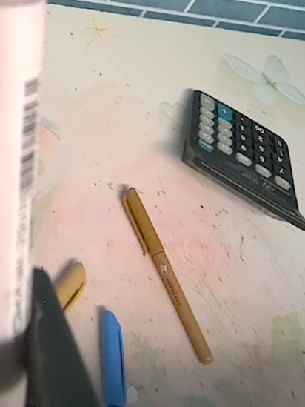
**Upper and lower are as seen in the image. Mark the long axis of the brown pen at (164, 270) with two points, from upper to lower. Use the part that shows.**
(126, 190) and (209, 363)

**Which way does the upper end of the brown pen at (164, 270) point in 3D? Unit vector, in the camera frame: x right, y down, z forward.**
x=-0.45, y=-0.87, z=0.23

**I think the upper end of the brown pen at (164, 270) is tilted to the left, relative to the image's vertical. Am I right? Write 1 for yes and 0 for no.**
1

